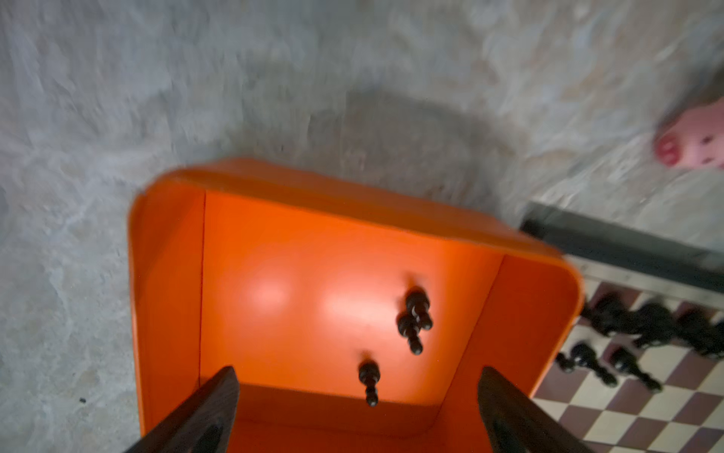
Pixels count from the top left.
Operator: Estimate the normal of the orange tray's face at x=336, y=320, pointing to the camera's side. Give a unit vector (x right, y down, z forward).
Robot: (0.06, 0.31, -0.95)
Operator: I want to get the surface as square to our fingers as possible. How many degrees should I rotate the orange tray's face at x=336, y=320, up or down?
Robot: turn it 7° down
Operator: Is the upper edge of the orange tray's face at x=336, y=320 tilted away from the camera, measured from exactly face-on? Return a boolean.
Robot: false
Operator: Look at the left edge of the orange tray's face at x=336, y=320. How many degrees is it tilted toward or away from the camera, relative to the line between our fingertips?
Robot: 2° toward the camera
